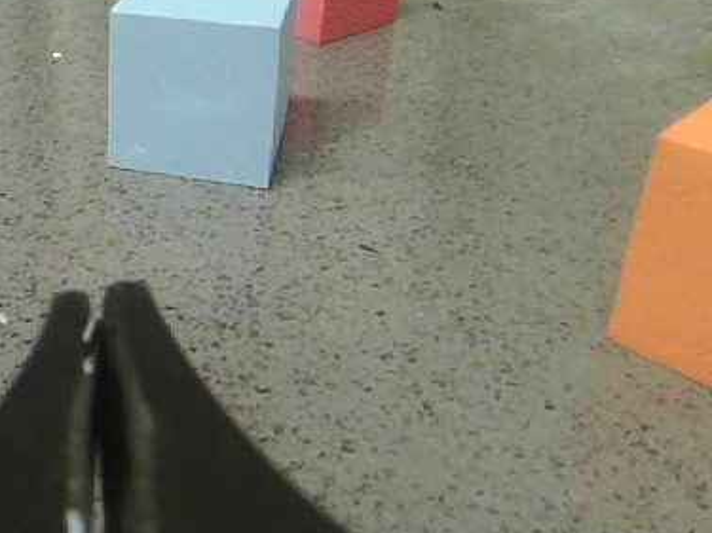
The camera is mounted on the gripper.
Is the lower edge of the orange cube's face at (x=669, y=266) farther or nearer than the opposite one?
farther
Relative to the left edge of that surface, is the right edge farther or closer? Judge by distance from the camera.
closer
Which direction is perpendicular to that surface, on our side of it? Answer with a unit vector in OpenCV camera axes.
[-0.60, 0.37, -0.71]
